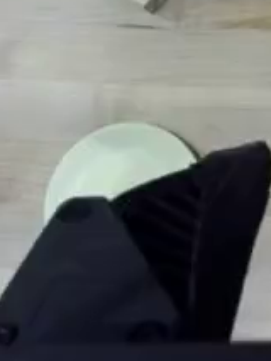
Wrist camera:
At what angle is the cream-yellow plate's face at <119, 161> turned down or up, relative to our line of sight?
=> 5 deg up.
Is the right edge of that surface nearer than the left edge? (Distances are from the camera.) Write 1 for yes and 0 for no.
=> 1
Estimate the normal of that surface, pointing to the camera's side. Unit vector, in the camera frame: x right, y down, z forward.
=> (-0.45, -0.05, -0.89)
